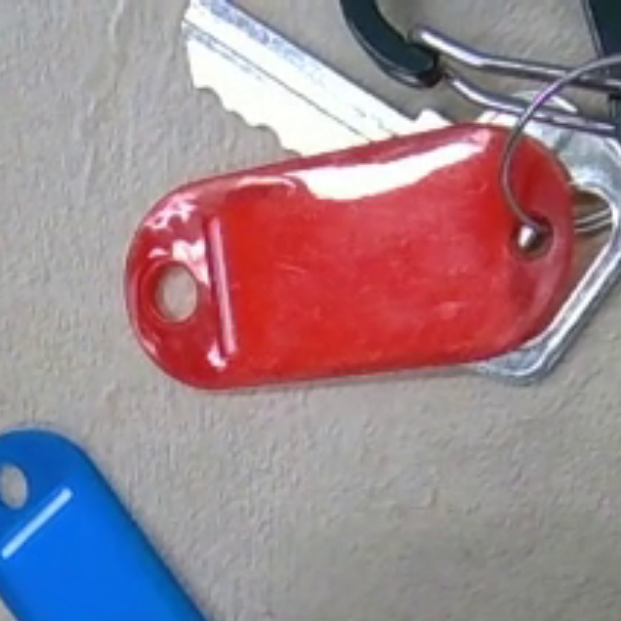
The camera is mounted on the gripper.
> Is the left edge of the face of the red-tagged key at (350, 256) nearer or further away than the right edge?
Further away
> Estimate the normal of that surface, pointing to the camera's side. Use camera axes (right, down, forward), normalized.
[-0.40, 0.01, -0.92]
